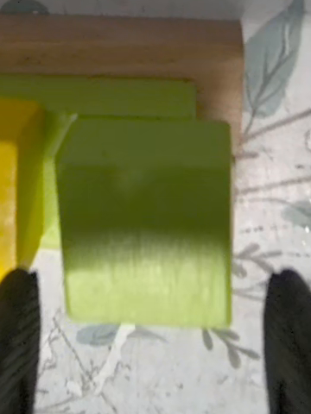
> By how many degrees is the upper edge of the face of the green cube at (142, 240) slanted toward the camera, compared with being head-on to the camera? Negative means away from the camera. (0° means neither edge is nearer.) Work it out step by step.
Normal (right, down, forward): [-0.08, 0.55, -0.83]
Result: 36
